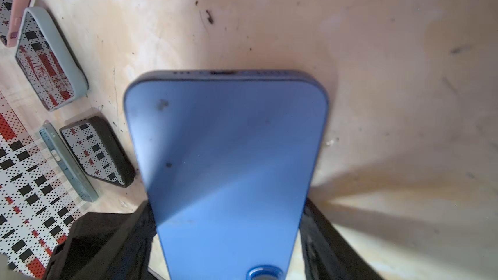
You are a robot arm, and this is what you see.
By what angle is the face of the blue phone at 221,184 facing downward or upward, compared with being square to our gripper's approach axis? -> 1 degree downward
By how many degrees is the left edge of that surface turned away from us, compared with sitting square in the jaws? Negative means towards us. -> 3
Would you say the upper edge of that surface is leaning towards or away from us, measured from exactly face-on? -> towards us
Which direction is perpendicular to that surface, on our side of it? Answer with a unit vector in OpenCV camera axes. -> x=0.06, y=0.62, z=-0.79
